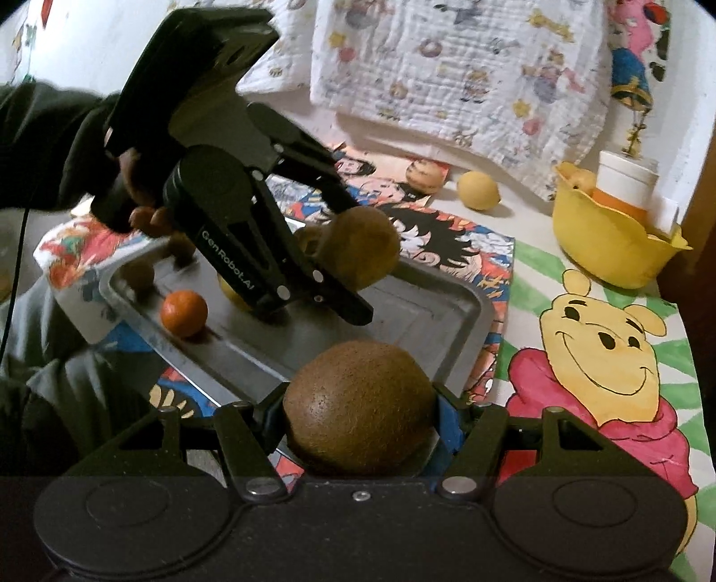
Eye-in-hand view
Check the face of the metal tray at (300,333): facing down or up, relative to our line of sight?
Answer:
Up.
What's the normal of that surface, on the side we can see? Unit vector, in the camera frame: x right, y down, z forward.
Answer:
(0.08, -0.80, -0.59)
